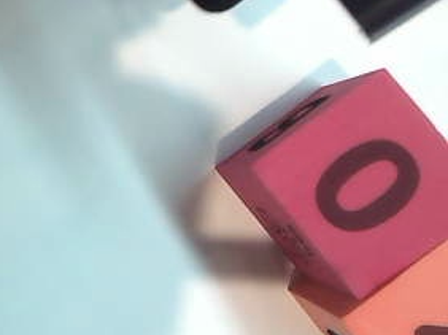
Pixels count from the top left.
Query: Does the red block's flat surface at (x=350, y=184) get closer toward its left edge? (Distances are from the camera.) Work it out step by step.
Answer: Normal (right, down, forward): [0.23, -0.04, -0.97]
Result: Yes
